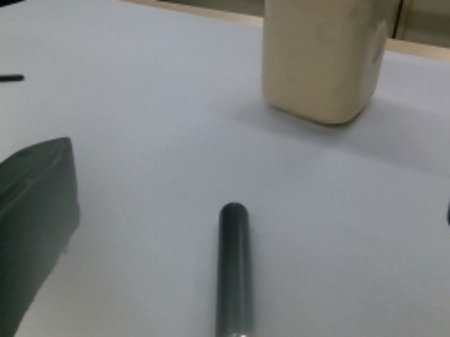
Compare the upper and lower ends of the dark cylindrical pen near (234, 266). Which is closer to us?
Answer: the lower end
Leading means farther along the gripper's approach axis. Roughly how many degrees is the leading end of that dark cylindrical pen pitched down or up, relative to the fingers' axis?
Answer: 16° up
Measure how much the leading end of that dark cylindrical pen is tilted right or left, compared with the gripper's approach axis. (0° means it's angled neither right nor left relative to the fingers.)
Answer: 1° right
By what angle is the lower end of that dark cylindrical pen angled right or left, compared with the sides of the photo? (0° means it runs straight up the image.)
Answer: 0°
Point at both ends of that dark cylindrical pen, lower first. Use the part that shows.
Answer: (235, 336) and (234, 203)
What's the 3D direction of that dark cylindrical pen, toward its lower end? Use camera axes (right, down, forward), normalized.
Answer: (-0.02, 0.64, -0.76)
